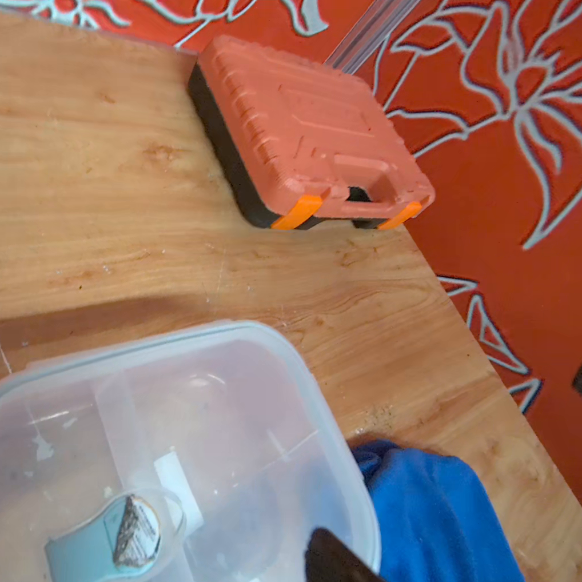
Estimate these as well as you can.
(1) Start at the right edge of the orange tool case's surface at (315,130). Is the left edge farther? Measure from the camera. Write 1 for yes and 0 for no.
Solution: 0
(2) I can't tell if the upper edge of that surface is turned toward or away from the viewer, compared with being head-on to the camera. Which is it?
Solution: away from the viewer
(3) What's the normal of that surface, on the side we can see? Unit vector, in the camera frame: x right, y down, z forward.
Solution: [0.68, -0.46, -0.56]
